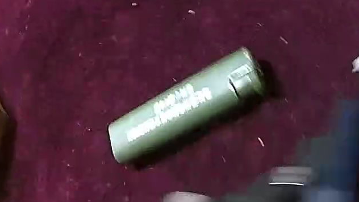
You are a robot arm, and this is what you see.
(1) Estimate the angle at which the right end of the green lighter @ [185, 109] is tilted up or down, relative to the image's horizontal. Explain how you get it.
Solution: Ends: right [261, 67]; left [110, 151]
Result: Up by 29 degrees
